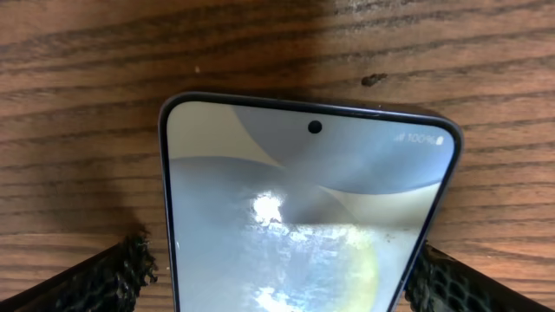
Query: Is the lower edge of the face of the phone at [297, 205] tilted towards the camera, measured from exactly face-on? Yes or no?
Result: No
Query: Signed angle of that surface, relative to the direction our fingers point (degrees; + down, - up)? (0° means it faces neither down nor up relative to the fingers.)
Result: -1
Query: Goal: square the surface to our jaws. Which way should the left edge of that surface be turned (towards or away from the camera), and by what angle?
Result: 0 degrees
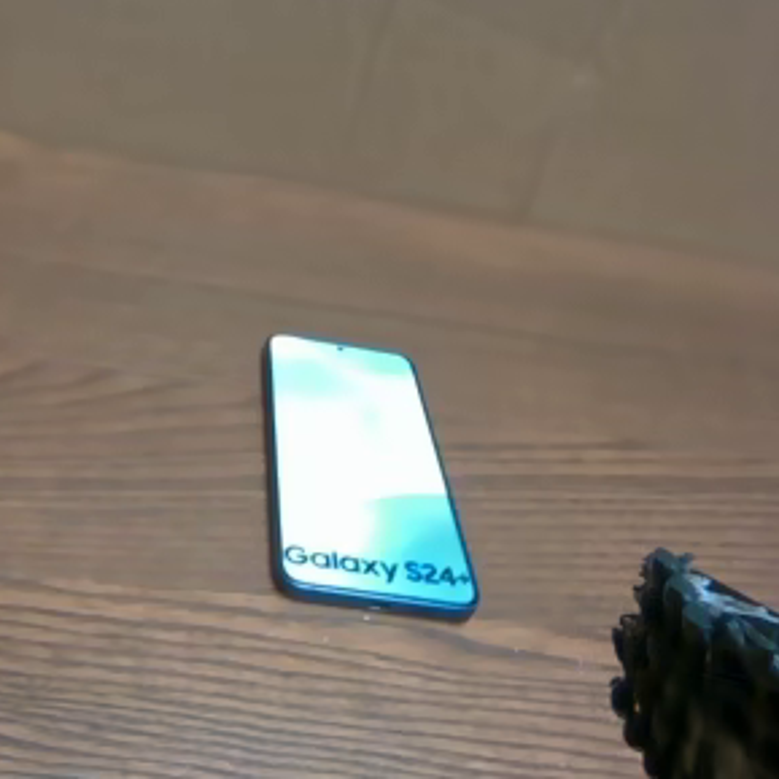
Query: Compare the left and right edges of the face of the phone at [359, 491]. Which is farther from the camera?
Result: Right
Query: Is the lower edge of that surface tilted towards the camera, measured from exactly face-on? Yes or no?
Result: Yes
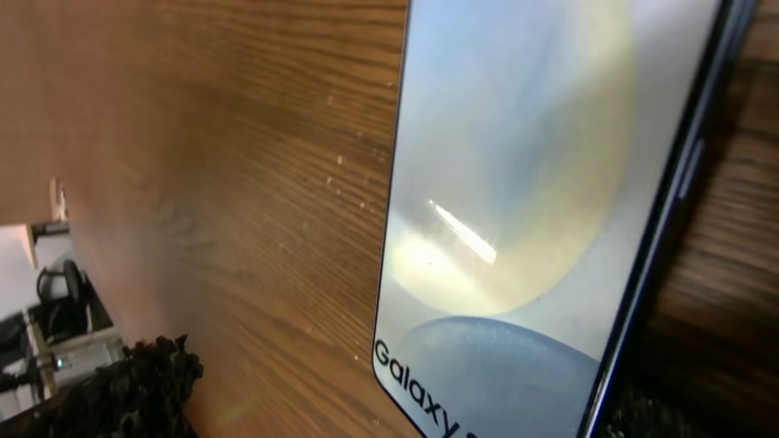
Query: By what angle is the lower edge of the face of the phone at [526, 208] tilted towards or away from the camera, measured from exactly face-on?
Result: Away by 6 degrees
